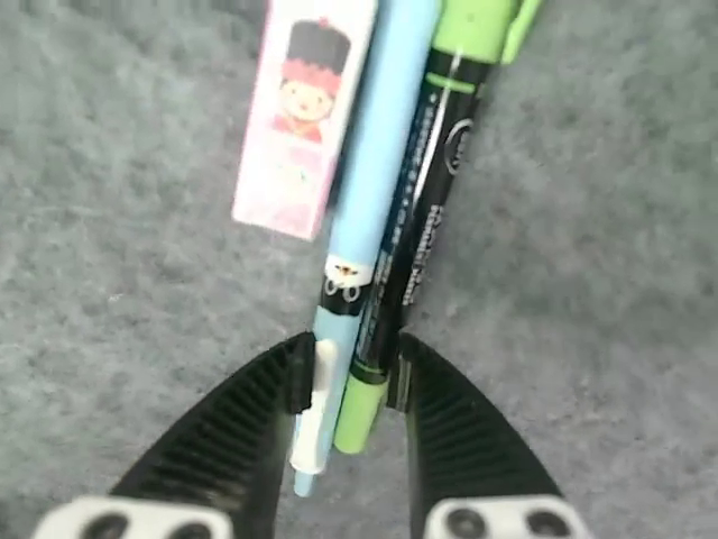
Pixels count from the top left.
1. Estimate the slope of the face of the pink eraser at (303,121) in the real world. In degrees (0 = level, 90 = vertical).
1 degree
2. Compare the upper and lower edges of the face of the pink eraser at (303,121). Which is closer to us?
the upper edge
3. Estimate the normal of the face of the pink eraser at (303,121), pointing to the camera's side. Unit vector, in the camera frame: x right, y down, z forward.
[-0.02, 0.47, -0.88]
